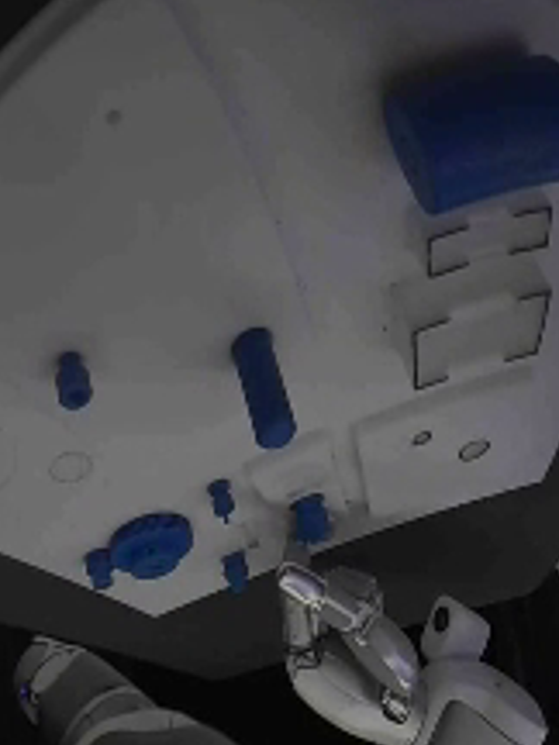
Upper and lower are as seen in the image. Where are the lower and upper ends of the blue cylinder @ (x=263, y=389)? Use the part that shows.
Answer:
(x=279, y=447) and (x=246, y=330)
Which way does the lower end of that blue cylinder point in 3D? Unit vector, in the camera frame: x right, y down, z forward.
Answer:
(0.28, 0.80, -0.53)
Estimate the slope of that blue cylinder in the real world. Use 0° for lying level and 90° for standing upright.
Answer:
87°
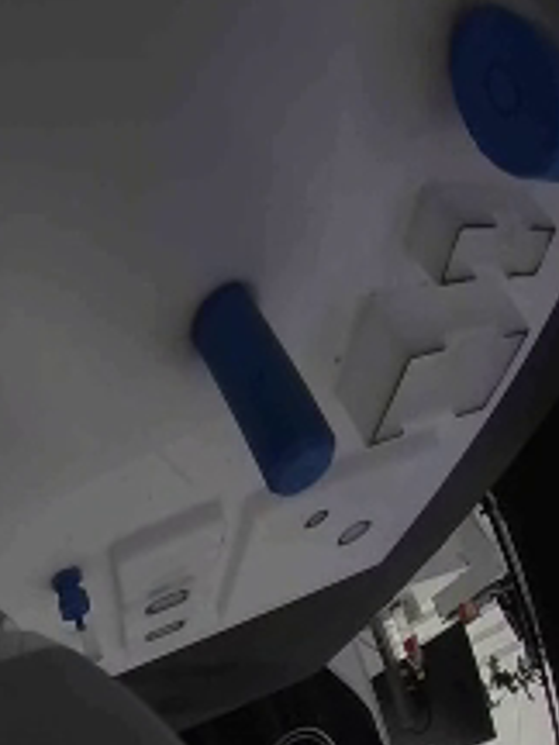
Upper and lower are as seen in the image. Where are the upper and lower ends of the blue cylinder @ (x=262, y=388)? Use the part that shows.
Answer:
(x=205, y=298) and (x=313, y=484)
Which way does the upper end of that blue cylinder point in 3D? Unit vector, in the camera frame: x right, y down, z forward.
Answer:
(-0.52, -0.71, 0.48)
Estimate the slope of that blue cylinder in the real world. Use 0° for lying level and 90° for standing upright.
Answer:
88°
